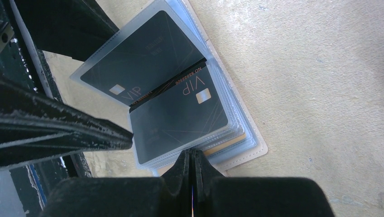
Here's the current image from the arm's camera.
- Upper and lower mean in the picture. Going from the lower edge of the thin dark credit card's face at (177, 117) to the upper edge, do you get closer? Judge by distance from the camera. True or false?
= False
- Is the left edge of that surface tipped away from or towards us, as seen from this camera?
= Away from us
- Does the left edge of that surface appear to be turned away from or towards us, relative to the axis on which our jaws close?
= Away from us
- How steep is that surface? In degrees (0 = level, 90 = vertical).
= 21 degrees
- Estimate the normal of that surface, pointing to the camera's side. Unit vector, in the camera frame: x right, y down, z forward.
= (-0.50, -0.23, -0.84)
